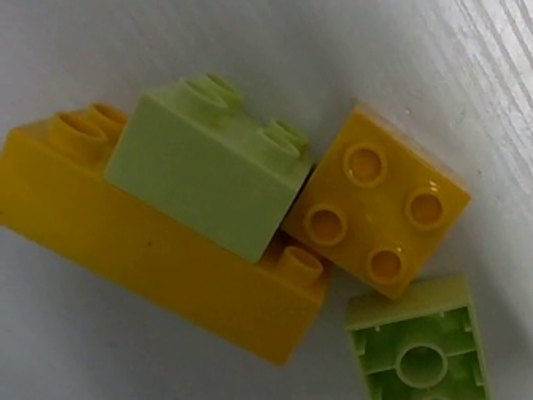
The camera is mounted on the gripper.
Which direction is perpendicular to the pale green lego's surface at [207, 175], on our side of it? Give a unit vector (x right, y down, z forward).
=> x=-0.07, y=0.25, z=-0.96
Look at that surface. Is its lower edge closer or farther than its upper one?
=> farther
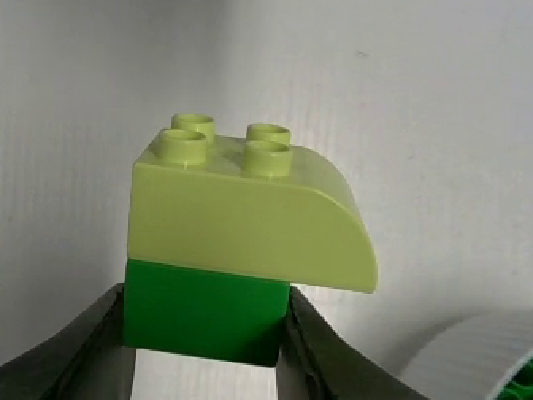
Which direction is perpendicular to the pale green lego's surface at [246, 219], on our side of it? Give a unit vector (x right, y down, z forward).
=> x=-0.02, y=0.28, z=-0.96
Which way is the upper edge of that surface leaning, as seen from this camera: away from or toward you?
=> toward me
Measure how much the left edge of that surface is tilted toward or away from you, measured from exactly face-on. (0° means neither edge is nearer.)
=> away from me by 3 degrees
